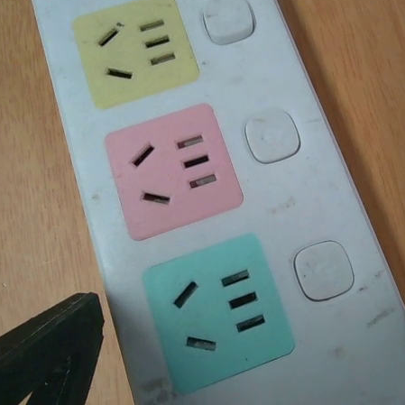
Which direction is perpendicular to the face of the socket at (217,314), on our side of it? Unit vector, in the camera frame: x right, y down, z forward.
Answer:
x=-0.10, y=-0.20, z=-0.98
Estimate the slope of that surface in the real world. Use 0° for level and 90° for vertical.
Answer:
3 degrees
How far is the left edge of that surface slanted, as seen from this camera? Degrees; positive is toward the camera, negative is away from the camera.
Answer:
-3
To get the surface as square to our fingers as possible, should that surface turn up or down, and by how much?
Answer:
Turn it 40 degrees down
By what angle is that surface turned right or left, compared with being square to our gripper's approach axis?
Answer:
3 degrees right
